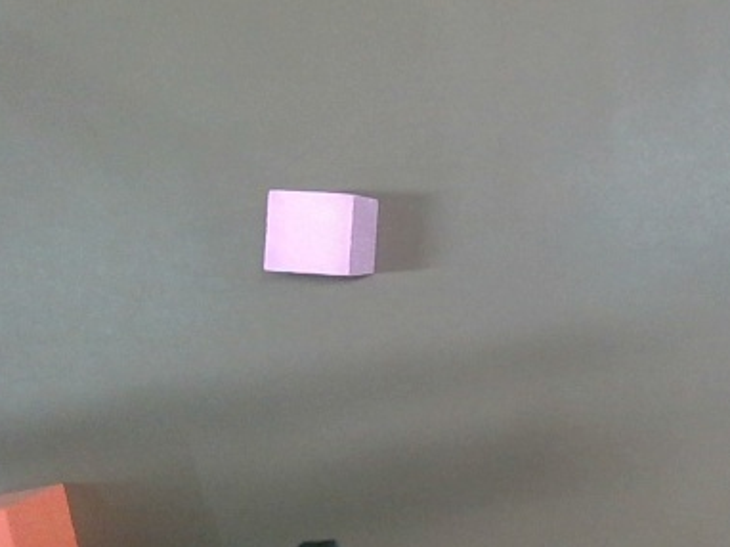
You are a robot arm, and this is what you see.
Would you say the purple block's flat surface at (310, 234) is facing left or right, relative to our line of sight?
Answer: Left
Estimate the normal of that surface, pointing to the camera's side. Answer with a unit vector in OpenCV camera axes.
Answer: (-0.34, 0.04, -0.94)
